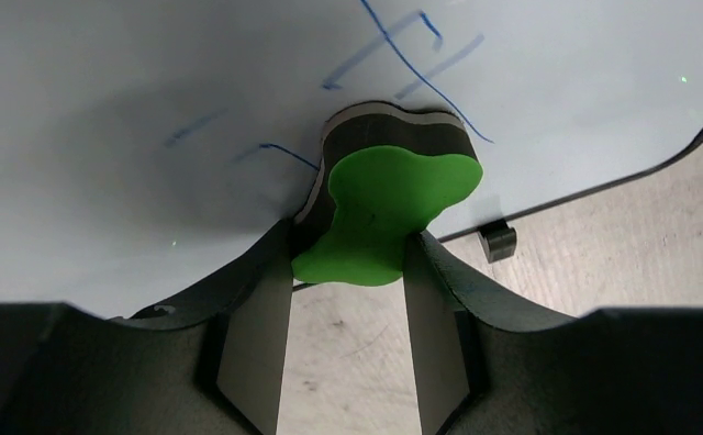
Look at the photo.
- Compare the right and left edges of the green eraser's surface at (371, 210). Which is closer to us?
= Left
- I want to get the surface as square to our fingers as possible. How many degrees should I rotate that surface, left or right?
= Turn it 9 degrees left
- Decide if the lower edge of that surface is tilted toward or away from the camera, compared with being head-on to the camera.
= Away
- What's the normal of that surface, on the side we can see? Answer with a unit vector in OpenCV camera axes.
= x=0.15, y=0.78, z=-0.60
